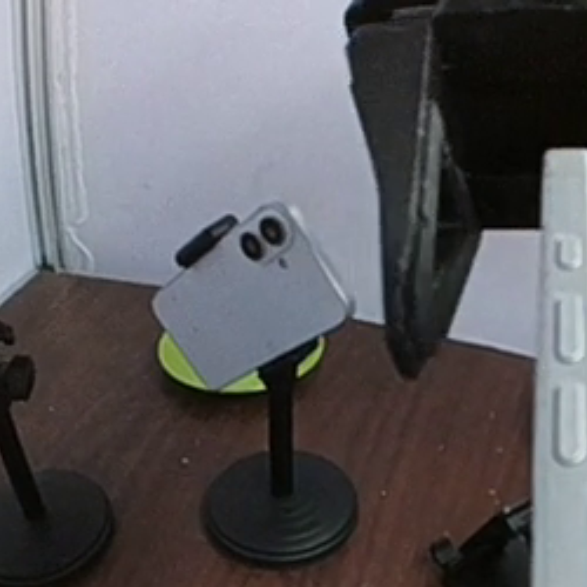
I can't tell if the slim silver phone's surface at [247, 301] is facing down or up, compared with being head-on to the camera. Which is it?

Down.

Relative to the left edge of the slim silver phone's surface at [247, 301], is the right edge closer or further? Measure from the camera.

Closer.

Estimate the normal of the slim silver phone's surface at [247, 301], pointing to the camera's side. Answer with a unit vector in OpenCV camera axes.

x=-0.61, y=0.47, z=-0.64

